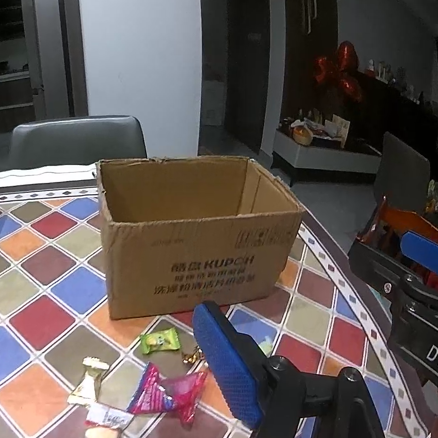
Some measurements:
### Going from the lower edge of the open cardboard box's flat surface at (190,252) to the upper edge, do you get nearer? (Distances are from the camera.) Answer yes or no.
yes

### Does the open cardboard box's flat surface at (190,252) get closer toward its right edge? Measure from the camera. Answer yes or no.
no

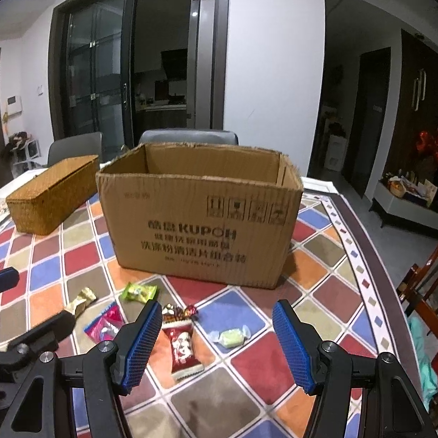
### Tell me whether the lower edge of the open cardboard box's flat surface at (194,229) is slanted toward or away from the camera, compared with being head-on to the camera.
away

